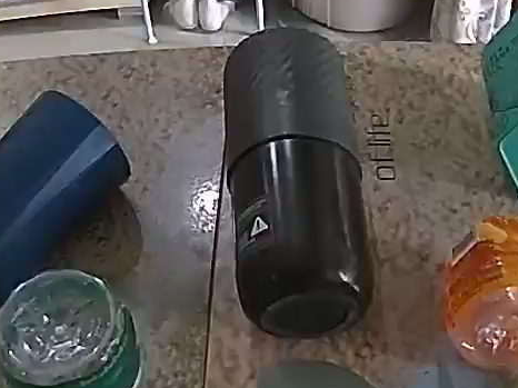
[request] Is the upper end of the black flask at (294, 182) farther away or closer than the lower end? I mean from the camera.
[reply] farther away
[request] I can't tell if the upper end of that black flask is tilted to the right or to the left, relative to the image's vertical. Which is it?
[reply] left
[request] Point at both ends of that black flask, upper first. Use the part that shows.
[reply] (270, 28) and (318, 336)
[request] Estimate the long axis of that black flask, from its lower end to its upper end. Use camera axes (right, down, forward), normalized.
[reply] x=-0.10, y=-0.81, z=0.57
